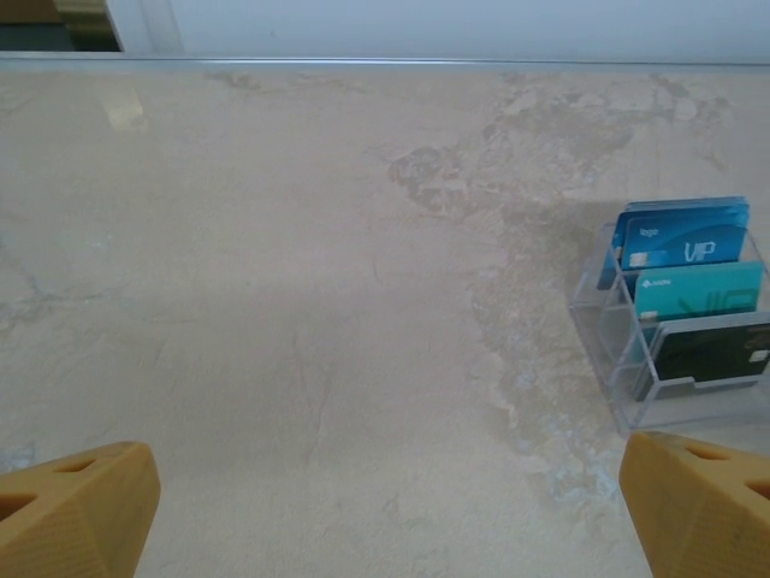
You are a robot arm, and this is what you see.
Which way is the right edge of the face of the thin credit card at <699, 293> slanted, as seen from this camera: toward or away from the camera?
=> away
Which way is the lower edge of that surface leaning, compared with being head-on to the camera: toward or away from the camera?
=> away
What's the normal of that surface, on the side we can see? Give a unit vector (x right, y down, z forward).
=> x=0.19, y=0.17, z=-0.97
